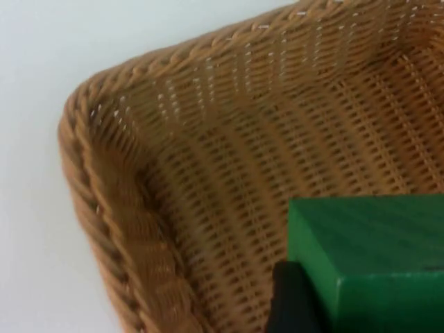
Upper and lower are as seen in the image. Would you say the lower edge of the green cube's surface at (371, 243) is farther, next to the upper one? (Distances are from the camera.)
No.
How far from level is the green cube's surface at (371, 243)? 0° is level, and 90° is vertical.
53 deg.
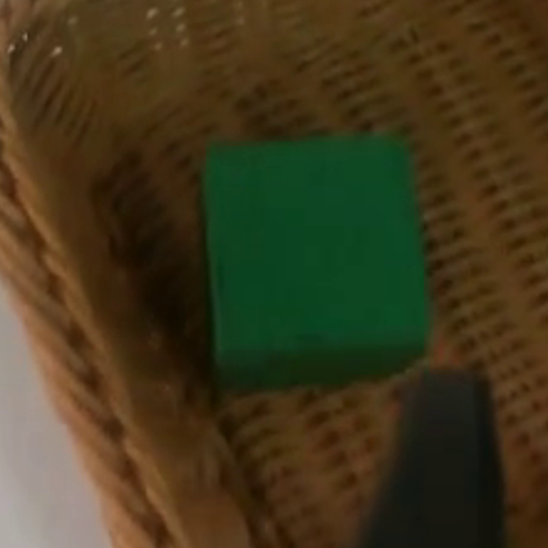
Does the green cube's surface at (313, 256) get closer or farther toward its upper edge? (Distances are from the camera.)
Farther.
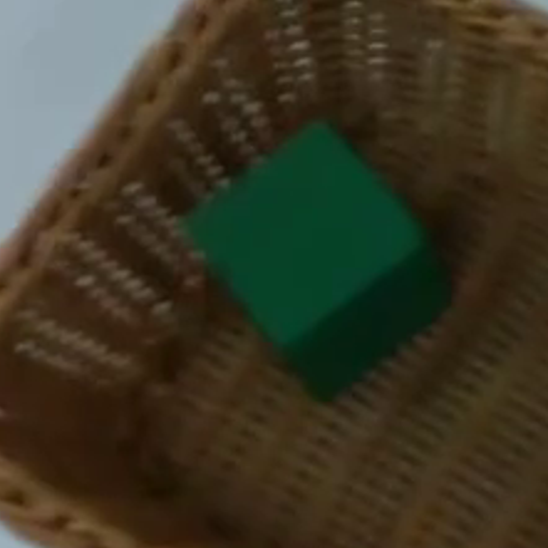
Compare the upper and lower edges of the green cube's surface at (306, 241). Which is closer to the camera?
Lower.
